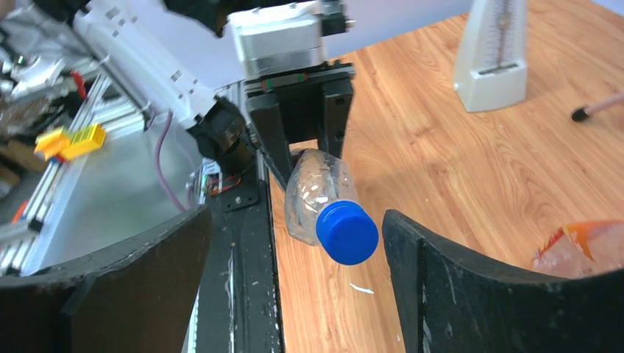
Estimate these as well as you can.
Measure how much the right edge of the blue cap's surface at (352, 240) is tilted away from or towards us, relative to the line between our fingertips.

10 deg away

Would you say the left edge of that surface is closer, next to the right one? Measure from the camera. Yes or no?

yes

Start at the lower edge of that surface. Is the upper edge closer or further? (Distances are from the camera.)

closer

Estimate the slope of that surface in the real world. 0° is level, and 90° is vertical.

57 deg

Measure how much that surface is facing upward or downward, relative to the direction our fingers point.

38 deg up

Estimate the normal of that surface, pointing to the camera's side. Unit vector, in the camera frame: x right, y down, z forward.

(0.17, 0.22, -0.96)

